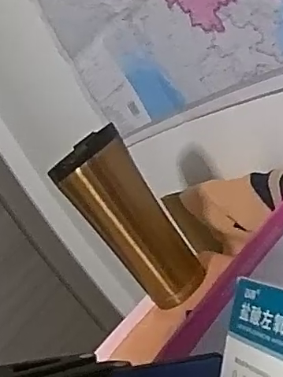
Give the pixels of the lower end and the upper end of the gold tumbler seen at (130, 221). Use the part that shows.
(189, 296) and (75, 145)
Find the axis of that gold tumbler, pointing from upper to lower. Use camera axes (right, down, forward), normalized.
[0.59, 0.78, 0.21]
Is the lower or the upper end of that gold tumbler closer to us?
The upper end.
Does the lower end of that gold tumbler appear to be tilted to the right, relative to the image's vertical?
Yes.
